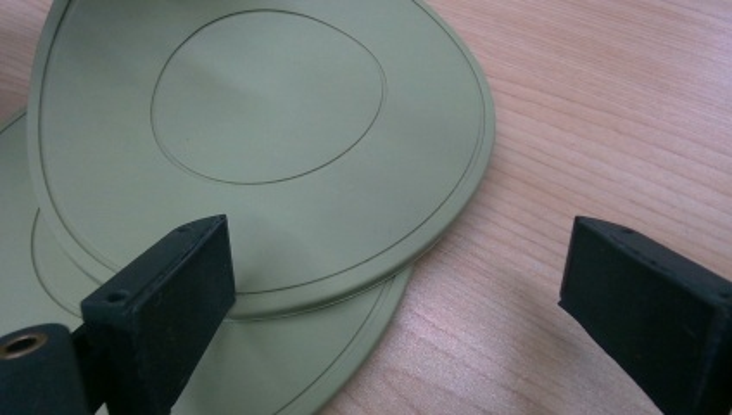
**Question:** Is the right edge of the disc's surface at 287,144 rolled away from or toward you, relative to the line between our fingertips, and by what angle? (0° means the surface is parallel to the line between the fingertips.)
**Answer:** toward by 1 deg

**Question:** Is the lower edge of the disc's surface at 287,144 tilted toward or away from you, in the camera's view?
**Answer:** toward

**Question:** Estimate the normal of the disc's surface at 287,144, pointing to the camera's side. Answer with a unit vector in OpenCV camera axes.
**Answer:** (0.00, -0.49, -0.87)

